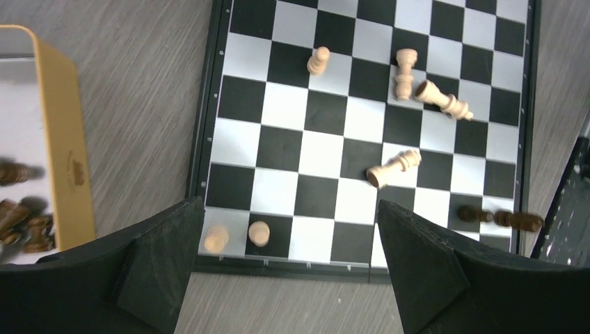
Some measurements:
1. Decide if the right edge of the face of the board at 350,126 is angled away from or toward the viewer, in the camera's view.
away
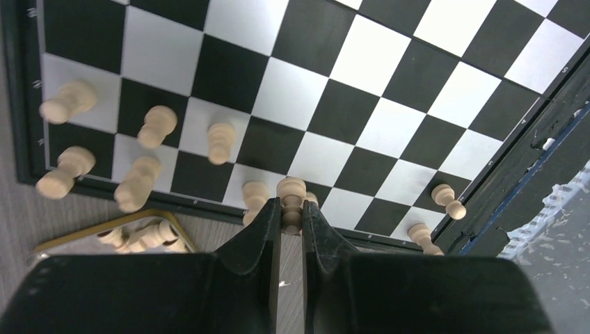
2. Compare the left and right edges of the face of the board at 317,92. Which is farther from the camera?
right
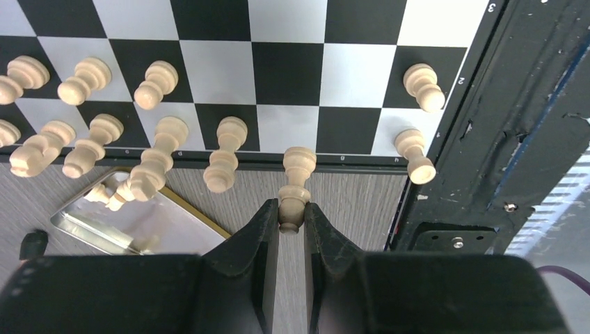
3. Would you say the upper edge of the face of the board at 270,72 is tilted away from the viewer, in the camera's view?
no
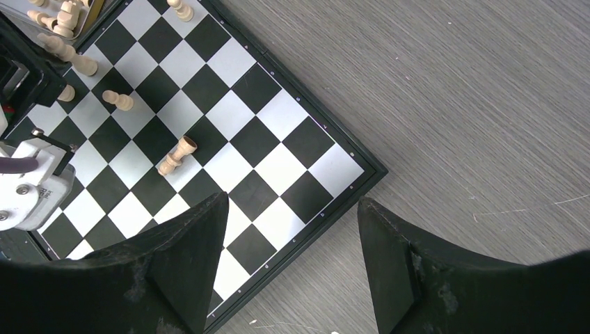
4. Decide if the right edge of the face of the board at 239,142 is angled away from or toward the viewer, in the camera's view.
toward
